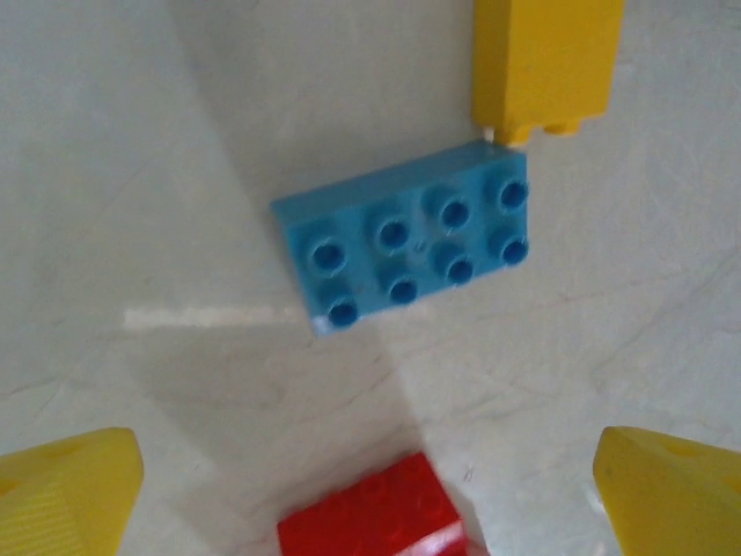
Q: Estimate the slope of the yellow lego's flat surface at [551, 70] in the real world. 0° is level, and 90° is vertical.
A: 2 degrees
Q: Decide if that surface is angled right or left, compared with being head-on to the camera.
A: right
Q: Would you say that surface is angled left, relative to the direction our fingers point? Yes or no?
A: no
